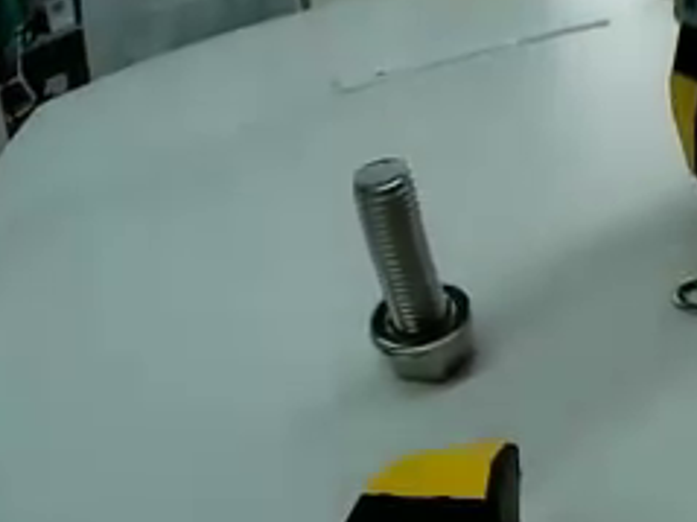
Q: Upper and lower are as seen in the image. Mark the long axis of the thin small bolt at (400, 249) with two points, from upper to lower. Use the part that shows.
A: (379, 160) and (426, 336)
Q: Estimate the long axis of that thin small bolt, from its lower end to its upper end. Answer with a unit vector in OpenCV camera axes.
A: [-0.27, -0.85, -0.45]
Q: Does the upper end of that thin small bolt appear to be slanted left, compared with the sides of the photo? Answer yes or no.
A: yes
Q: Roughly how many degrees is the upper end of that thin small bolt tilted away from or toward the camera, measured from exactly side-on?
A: 28° toward
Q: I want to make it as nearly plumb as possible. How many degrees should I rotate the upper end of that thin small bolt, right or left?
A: 0°
